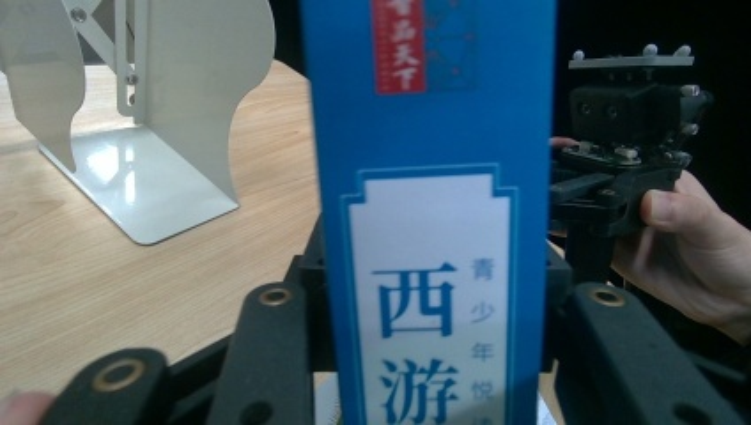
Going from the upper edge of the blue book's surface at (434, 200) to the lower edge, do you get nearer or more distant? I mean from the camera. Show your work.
Normal (right, down, forward): (-0.04, 0.28, -0.96)
Result: more distant
